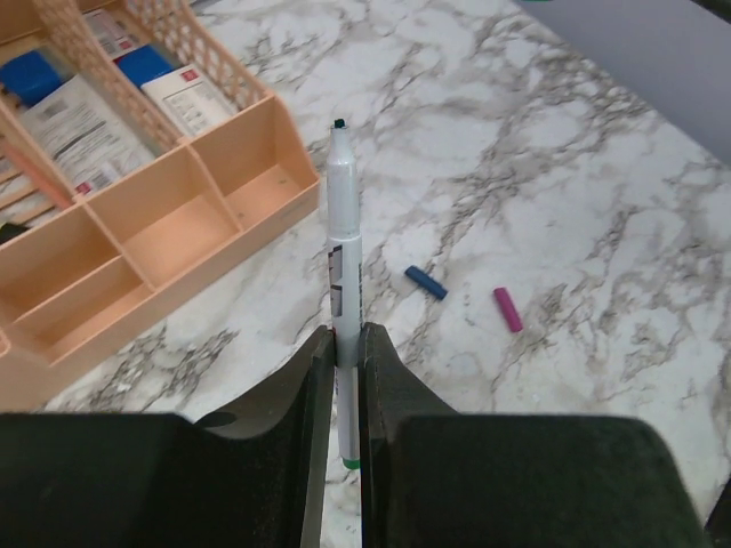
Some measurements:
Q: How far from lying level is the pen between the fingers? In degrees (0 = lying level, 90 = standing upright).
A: 49°.
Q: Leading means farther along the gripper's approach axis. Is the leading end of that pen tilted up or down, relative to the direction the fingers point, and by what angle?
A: 66° up.
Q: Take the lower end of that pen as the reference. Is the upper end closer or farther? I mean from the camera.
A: Closer.
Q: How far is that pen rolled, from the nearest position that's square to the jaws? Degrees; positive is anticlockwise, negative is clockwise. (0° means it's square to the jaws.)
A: 0
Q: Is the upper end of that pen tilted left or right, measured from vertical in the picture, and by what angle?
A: 1° left.
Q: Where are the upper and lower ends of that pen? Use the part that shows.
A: x=341, y=119 and x=349, y=469
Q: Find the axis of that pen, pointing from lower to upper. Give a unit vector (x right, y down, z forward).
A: [0.00, -0.90, -0.43]
